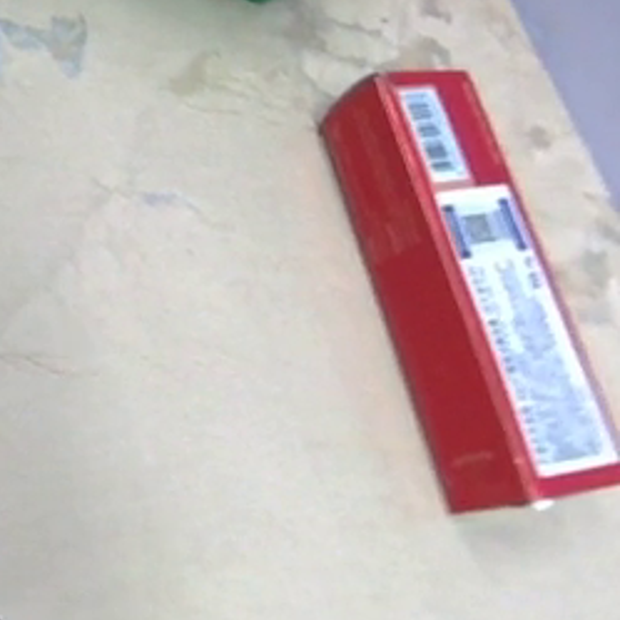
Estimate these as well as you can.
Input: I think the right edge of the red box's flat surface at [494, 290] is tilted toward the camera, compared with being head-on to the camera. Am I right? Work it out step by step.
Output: Normal (right, down, forward): x=0.52, y=-0.33, z=-0.79
Result: No.
